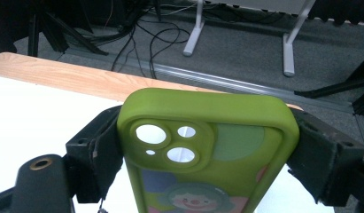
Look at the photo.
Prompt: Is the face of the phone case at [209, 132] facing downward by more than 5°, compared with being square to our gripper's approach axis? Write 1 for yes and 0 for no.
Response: 1

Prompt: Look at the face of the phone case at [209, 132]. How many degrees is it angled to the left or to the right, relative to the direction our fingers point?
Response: 3° left

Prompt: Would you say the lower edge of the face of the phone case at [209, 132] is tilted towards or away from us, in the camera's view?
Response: Away

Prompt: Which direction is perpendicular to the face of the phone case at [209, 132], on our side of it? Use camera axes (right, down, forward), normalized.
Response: (-0.05, 0.58, -0.81)

